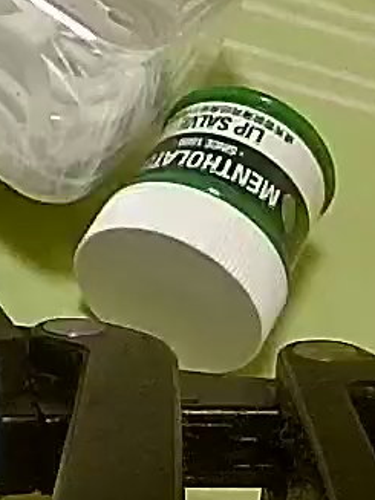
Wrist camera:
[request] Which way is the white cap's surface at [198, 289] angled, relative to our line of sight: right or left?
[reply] Left
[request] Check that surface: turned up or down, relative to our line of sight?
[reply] Down
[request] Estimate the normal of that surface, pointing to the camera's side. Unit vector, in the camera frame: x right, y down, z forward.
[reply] [-0.31, 0.67, -0.68]
